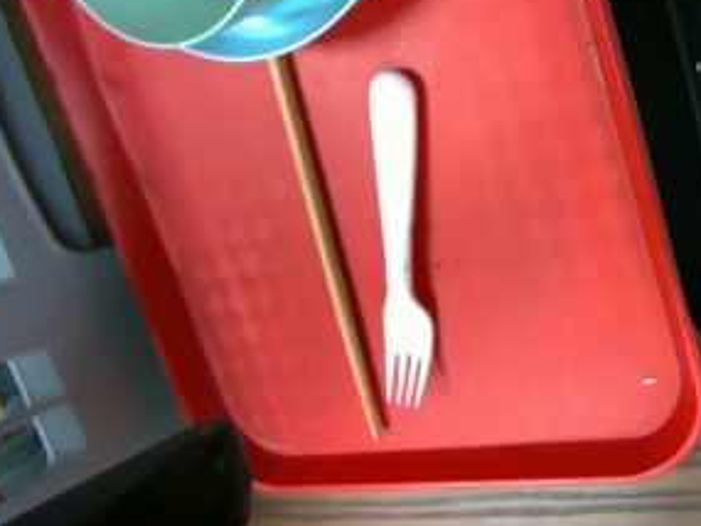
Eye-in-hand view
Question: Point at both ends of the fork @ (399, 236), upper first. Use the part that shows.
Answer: (391, 72) and (408, 405)

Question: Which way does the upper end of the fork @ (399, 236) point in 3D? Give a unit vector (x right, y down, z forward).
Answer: [-0.08, -0.92, -0.39]

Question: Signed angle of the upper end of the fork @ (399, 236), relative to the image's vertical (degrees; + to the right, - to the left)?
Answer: -3

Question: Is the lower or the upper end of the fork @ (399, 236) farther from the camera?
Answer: The lower end

